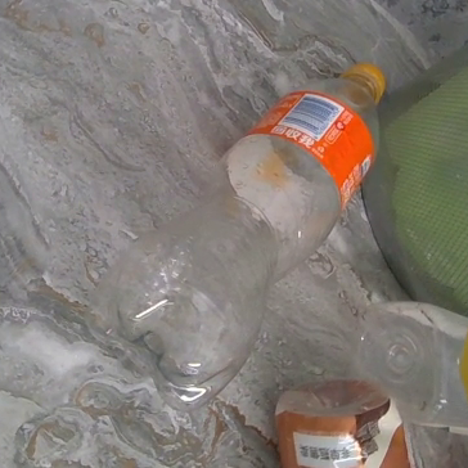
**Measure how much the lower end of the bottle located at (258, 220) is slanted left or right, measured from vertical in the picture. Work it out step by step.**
Ends: lower (137, 375); upper (376, 67)
Result: 38° left

